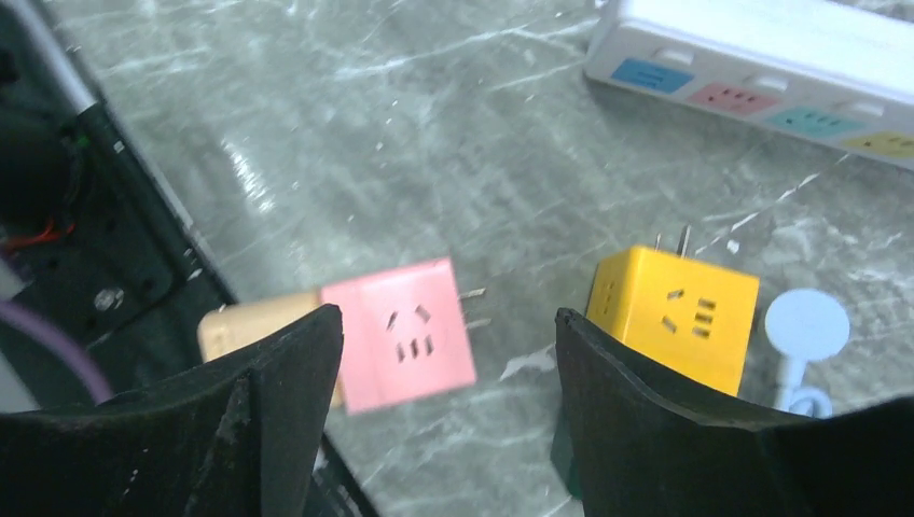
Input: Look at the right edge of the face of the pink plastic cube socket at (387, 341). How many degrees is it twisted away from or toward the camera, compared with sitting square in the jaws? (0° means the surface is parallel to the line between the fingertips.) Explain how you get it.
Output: Normal (right, down, forward): x=0.04, y=-0.06, z=-1.00
Line between the fingertips: x=1.00, y=0.00, z=-0.02
Result: away by 3 deg
